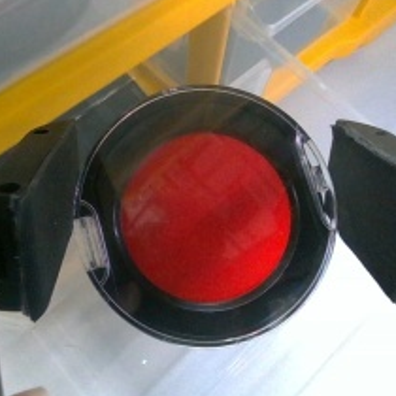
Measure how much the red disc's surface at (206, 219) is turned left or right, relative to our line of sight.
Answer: 5° right
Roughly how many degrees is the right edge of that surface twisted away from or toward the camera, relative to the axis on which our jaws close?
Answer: 1° away from the camera
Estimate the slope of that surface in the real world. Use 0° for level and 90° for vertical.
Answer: 13°
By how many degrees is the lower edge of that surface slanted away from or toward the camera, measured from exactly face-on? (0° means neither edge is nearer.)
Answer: 6° toward the camera
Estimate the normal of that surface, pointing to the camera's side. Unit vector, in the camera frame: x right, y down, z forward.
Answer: (0.07, -0.15, -0.99)
